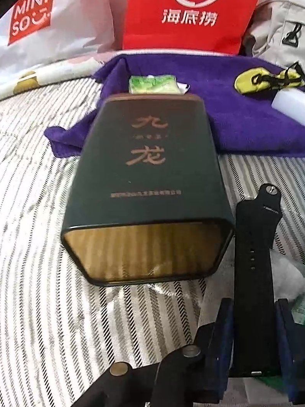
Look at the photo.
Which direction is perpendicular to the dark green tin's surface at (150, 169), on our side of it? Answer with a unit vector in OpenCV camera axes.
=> [-0.02, -0.64, -0.77]
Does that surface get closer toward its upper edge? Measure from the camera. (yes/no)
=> no
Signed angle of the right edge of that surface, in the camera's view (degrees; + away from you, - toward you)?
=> -1
